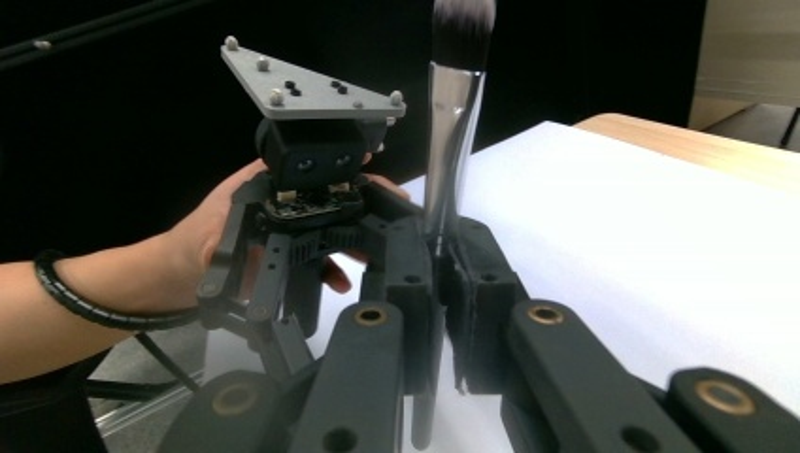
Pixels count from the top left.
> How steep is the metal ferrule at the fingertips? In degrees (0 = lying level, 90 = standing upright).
71 deg
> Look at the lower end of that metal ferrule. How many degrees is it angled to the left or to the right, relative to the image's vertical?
left by 6 deg
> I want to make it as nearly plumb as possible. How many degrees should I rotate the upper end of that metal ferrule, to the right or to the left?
turn it left by 18 deg
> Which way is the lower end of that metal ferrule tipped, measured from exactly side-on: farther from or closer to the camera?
farther
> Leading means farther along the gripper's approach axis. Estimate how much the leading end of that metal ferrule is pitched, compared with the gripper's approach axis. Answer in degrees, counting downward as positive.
74
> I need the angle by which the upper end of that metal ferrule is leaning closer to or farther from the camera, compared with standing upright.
closer by 3 deg
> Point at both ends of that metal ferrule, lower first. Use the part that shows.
438,254 and 459,65
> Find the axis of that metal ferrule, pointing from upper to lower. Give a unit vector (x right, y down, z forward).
(-0.04, 0.82, 0.56)
